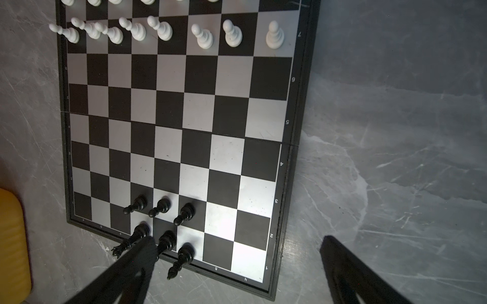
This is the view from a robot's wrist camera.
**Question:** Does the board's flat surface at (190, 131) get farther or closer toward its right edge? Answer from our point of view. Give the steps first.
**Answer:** Normal (right, down, forward): [-0.24, 0.15, -0.96]
Result: closer

